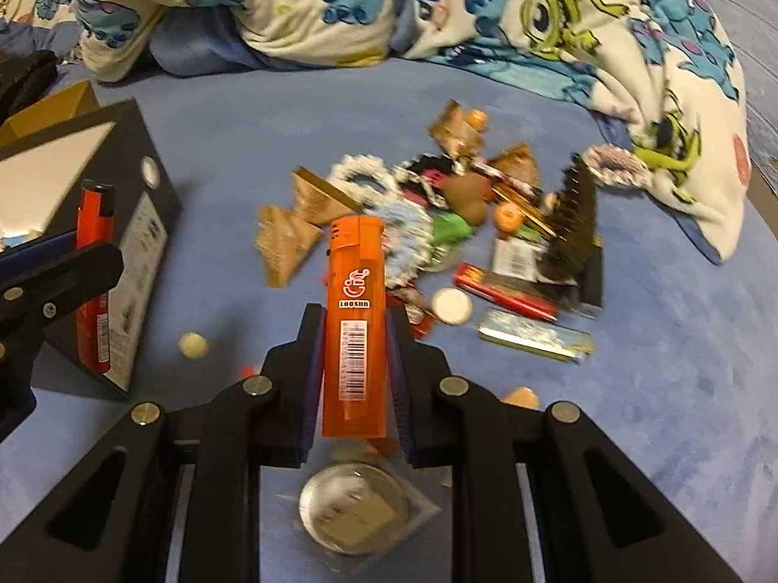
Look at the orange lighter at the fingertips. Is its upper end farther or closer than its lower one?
Farther

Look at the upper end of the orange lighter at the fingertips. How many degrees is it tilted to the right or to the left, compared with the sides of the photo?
1° right

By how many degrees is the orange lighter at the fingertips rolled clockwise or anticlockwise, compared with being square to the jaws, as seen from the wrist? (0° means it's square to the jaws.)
1° clockwise

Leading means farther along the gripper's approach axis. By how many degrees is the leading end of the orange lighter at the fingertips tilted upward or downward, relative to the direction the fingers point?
47° up

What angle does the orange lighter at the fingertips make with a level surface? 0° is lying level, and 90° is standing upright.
17°

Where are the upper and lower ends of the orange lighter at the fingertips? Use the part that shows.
x=356, y=215 and x=353, y=438

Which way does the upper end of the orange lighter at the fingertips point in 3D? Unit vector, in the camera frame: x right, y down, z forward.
(-0.02, -0.96, 0.29)

